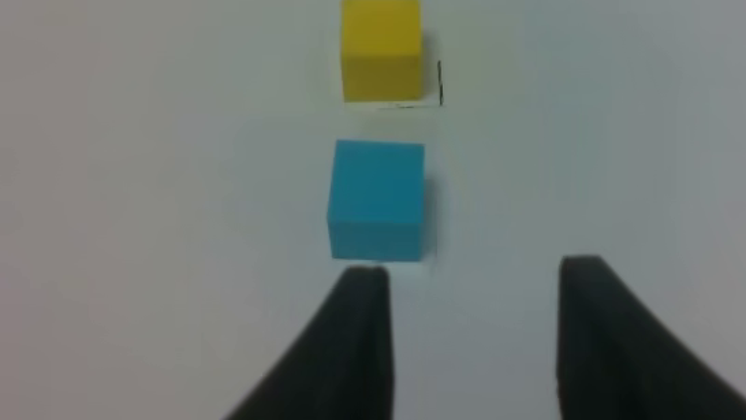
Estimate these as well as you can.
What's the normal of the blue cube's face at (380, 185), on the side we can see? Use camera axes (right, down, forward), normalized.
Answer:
x=-0.02, y=-0.44, z=-0.90
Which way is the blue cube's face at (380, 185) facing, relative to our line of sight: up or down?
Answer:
up
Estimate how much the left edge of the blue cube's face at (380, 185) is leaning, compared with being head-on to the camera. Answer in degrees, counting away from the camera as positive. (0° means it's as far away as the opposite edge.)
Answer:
1
